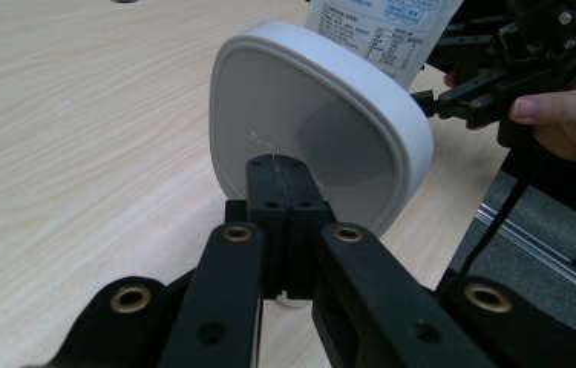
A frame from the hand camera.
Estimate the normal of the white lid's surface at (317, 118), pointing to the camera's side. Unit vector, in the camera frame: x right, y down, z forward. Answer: [-0.45, 0.61, -0.65]
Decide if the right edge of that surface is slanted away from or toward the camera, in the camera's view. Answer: toward
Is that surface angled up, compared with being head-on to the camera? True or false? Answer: false
